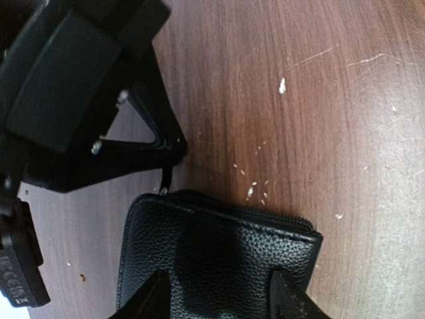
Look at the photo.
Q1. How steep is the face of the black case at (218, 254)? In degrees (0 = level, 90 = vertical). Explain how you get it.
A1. Normal (right, down, forward): [-0.30, -0.15, -0.94]
Up: [-0.43, -0.08, -0.90]
Result: 9°.

